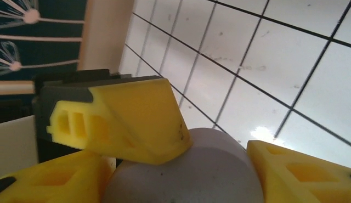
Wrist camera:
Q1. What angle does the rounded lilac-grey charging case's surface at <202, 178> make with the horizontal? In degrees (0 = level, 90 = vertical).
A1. 56 degrees

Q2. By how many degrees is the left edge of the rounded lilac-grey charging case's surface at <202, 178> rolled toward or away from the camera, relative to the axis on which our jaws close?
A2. 3 degrees toward

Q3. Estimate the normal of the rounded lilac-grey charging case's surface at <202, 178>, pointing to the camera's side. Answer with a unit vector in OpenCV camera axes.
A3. x=0.04, y=-0.24, z=-0.97

